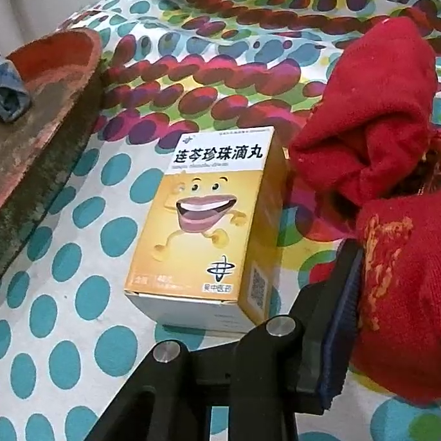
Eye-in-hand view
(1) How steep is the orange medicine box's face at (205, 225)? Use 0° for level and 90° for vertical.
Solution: 1°
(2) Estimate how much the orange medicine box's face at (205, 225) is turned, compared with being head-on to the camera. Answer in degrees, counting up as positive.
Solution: 38
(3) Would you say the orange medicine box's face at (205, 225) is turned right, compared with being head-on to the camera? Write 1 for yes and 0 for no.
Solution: 0
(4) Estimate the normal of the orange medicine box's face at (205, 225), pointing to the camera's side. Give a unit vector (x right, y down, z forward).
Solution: x=-0.37, y=-0.57, z=-0.73
